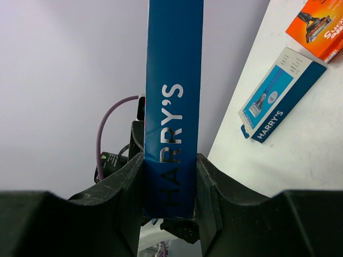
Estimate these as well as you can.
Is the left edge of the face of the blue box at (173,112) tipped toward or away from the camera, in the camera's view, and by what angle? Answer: toward by 1°
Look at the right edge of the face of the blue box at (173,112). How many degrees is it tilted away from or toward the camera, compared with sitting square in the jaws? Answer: toward by 1°
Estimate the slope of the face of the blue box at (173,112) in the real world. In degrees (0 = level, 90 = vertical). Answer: 79°
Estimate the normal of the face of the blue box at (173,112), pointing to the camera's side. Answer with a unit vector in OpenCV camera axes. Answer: x=0.00, y=0.02, z=-1.00
